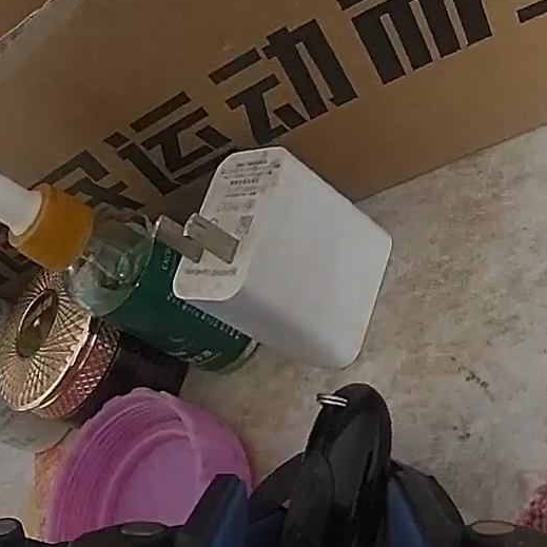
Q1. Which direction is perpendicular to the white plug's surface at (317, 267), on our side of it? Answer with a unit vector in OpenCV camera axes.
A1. (0.68, 0.01, -0.73)

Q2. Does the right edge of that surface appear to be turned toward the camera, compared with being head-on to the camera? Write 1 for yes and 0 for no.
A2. 0

